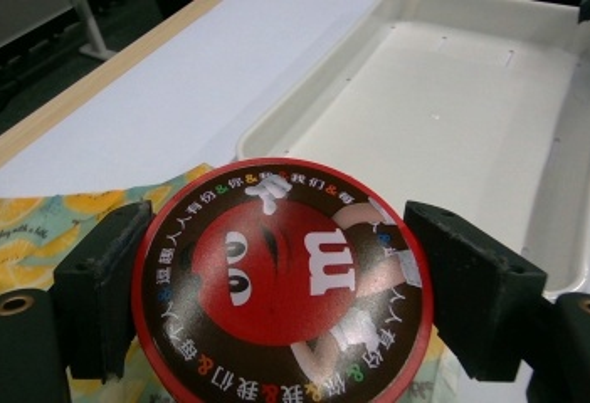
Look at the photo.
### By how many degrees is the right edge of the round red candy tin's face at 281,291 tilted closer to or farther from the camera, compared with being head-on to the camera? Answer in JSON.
{"direction": "farther", "degrees": 5}

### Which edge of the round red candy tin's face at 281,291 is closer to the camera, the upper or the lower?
lower

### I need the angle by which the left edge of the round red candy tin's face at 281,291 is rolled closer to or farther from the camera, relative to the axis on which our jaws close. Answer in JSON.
{"direction": "none", "degrees": 0}

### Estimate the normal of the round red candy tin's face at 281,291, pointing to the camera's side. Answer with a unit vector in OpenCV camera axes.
x=0.12, y=-0.48, z=-0.87

